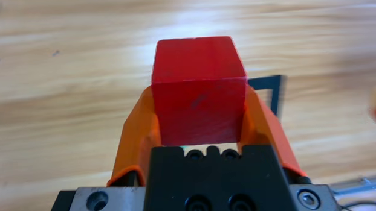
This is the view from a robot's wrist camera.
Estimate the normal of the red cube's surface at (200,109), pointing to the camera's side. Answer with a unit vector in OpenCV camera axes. [0.03, 0.67, -0.74]
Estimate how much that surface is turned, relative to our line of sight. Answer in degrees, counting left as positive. -5
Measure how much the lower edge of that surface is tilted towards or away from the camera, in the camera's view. 43 deg away
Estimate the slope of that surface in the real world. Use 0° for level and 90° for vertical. 13 deg
